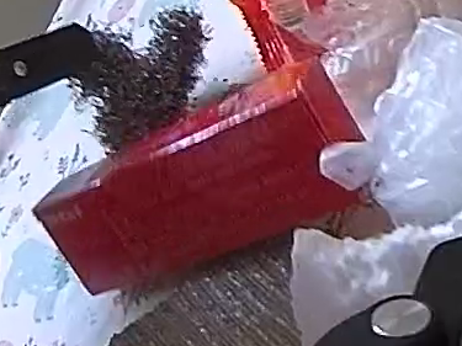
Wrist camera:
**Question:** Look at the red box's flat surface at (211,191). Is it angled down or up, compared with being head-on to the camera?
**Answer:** down

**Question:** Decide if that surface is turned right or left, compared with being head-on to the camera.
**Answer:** left

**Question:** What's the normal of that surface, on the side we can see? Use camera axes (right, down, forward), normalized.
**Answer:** [-0.36, 0.47, -0.81]

